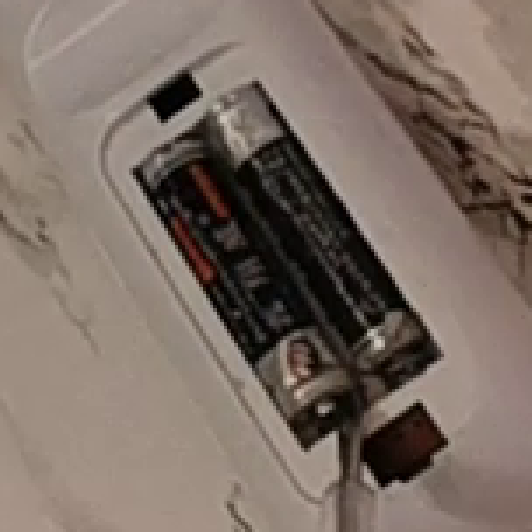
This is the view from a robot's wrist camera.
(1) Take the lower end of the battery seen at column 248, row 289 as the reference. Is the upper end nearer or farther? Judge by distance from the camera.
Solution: farther
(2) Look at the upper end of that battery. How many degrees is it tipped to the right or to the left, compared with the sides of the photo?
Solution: 33 degrees left
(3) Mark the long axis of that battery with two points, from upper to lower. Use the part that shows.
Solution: column 158, row 150 and column 338, row 428
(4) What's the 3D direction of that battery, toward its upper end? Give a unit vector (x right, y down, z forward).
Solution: x=-0.52, y=-0.79, z=0.32
